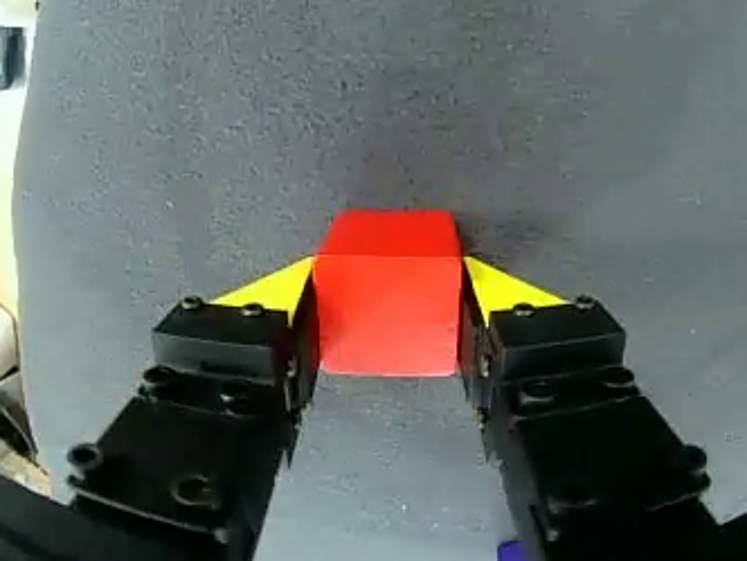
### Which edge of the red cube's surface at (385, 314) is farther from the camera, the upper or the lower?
Lower

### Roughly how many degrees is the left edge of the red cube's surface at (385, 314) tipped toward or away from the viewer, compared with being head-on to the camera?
6 degrees away

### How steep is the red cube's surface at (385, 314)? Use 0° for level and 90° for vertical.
2 degrees

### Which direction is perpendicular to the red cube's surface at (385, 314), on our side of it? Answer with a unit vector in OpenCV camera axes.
[-0.11, 0.45, -0.89]

